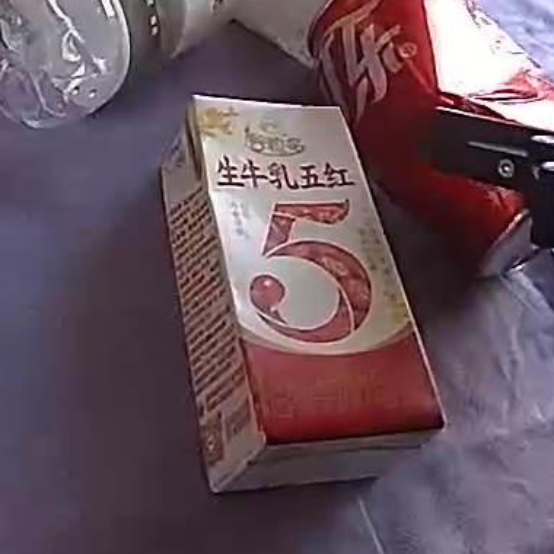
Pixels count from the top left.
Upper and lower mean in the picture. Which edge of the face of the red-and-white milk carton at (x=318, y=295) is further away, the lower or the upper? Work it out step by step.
Normal (right, down, forward): [0.34, -0.55, -0.76]
Result: Upper.
